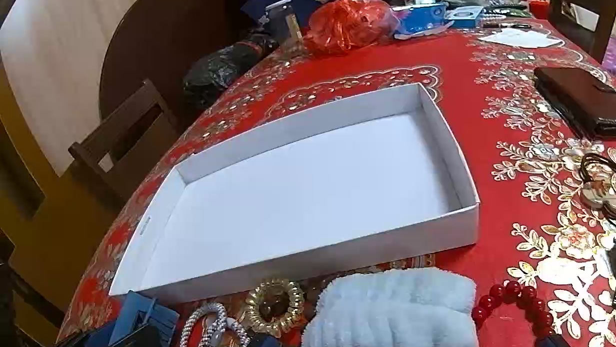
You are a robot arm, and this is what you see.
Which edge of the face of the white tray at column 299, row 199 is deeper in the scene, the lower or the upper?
The upper edge

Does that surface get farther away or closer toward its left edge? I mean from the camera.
Farther away

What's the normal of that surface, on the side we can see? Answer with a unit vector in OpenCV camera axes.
(-0.38, -0.77, -0.52)

